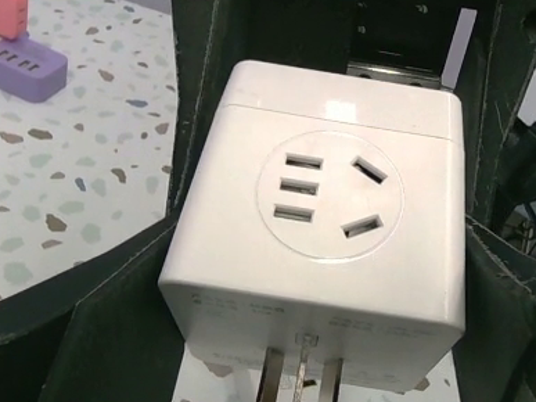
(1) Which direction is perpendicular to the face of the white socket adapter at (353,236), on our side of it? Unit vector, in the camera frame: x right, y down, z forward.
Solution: x=-0.04, y=-0.49, z=-0.87
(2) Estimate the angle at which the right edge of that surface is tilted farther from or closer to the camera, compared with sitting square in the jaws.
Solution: 4° farther from the camera
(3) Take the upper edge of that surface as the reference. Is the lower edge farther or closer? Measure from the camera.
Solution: Closer
